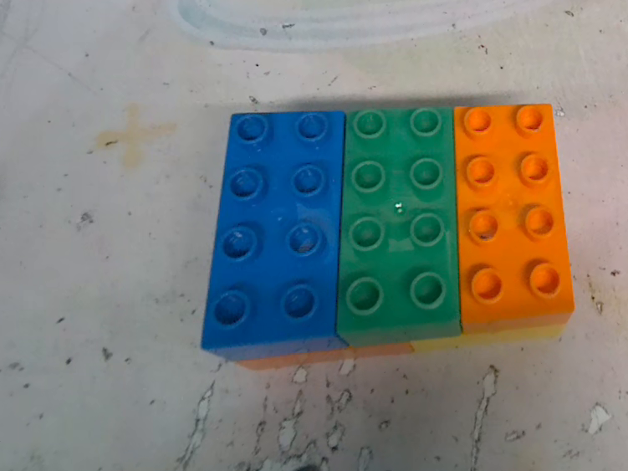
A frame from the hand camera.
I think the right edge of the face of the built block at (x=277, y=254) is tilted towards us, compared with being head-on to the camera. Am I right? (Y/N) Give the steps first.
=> Normal (right, down, forward): (-0.27, -0.31, -0.91)
Result: Y
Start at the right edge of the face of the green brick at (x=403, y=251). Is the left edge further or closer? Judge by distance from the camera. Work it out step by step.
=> Normal (right, down, forward): (-0.28, -0.32, -0.91)
Result: further
